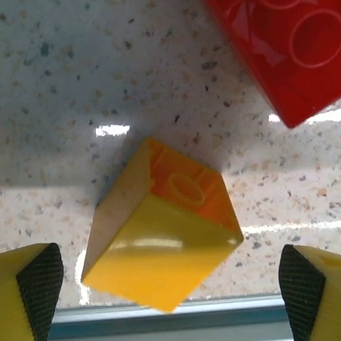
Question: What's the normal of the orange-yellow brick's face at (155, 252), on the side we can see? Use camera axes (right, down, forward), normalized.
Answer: x=0.07, y=0.54, z=-0.84

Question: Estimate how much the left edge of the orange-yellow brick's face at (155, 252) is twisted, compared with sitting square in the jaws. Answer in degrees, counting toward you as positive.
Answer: 4

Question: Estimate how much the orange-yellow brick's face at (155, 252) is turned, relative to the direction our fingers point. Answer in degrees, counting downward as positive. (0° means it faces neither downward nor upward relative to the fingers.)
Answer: 1

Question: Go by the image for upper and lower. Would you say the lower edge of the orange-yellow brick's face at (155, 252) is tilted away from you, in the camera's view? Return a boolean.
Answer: True

